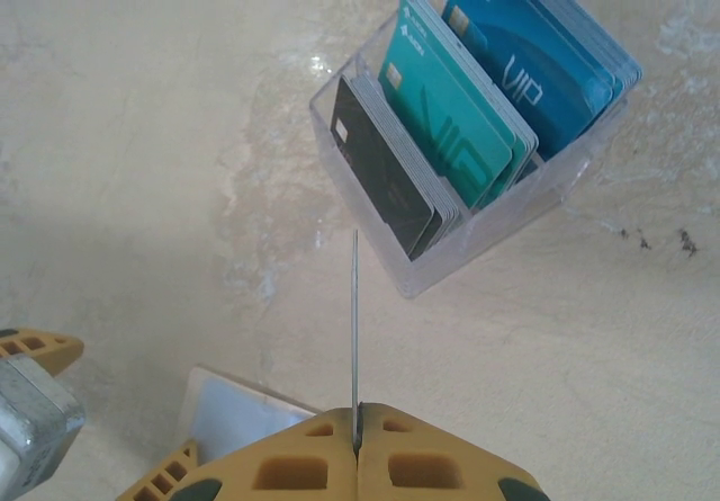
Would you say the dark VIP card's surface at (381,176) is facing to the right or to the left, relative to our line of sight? left
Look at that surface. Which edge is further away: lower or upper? lower
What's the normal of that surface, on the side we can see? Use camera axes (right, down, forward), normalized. [-0.83, 0.27, -0.49]
